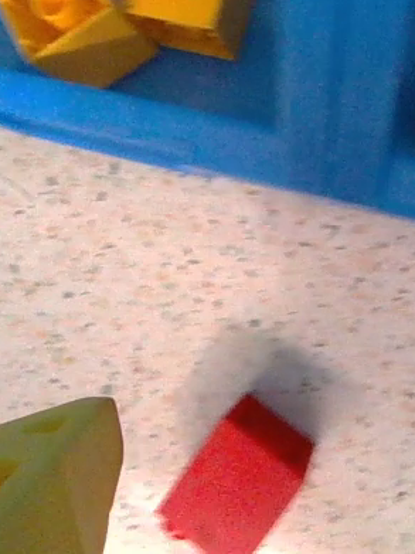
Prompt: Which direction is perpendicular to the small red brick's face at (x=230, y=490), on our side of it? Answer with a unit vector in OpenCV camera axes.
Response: x=-0.26, y=0.03, z=-0.96

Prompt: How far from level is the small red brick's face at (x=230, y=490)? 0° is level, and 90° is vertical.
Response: 3 deg.

